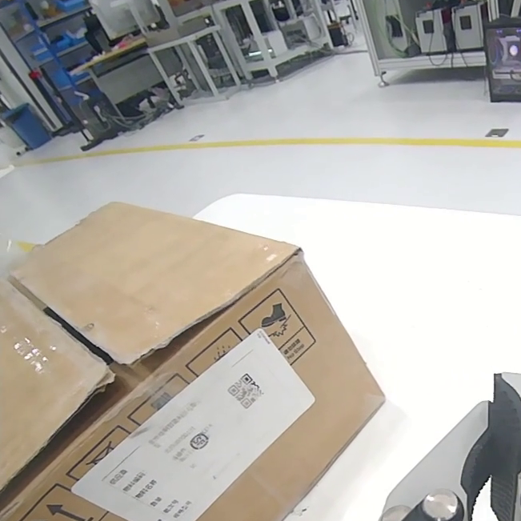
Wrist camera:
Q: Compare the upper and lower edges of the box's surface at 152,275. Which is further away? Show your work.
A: Normal (right, down, forward): x=-0.45, y=-0.80, z=-0.40
Result: upper
